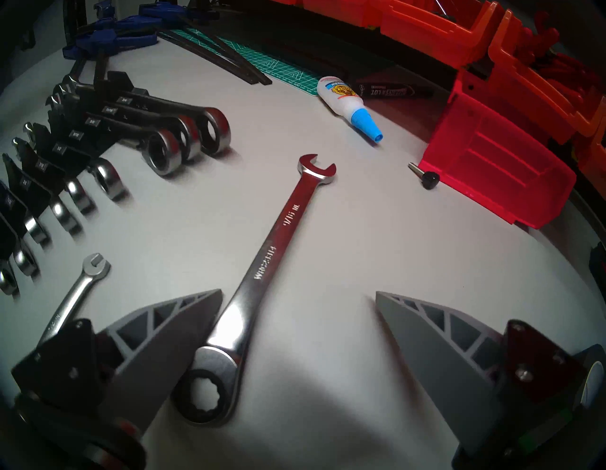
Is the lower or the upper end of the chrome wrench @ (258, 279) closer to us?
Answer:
lower
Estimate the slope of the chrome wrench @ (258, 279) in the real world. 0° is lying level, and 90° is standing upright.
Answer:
3°
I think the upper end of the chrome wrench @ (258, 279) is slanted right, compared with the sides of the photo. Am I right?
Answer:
yes
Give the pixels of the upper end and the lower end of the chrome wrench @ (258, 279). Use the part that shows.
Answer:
(320, 157) and (189, 420)
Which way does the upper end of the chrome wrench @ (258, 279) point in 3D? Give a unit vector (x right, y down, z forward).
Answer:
x=0.32, y=-0.74, z=0.59
